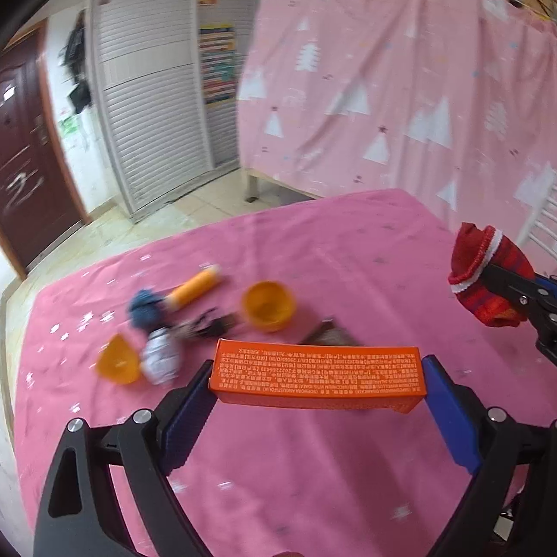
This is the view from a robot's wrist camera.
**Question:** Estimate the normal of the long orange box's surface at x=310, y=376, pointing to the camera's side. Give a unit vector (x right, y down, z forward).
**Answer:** x=-0.02, y=-0.66, z=-0.75

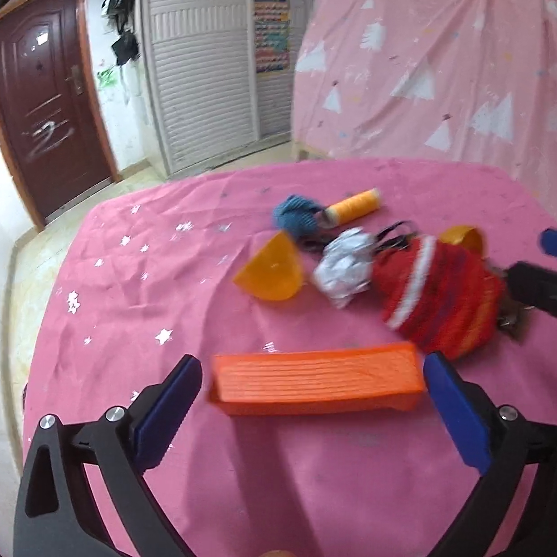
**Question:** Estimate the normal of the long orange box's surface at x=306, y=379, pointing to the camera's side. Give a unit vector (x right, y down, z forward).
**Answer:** x=-0.18, y=-0.57, z=-0.80

